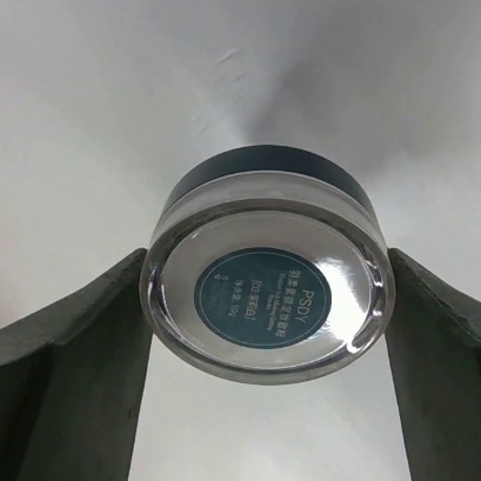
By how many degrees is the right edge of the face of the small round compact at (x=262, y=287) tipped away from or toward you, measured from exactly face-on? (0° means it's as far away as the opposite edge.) 5° toward
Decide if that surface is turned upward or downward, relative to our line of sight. down
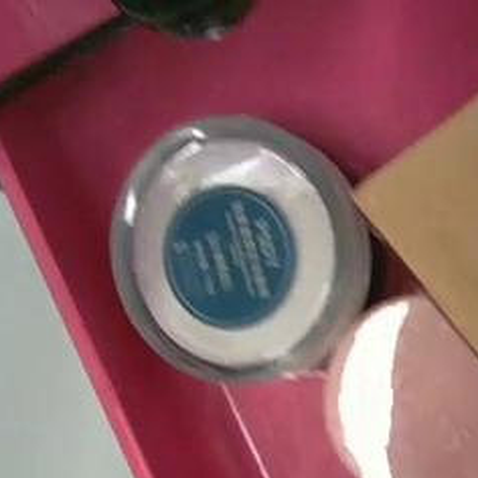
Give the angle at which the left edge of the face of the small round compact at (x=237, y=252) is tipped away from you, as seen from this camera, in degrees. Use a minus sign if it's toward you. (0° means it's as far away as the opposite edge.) 29
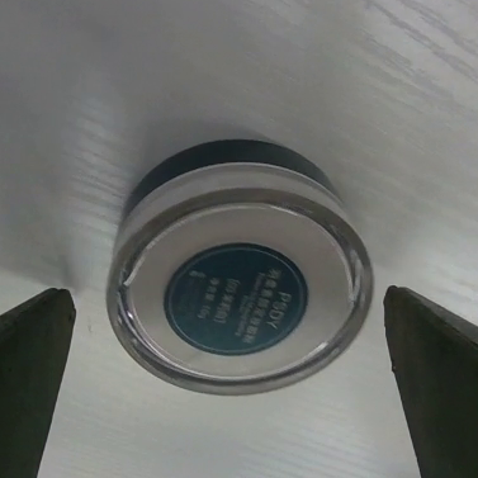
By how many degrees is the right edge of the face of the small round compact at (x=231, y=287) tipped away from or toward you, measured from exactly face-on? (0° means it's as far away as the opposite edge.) 4° away
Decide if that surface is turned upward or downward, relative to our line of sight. down
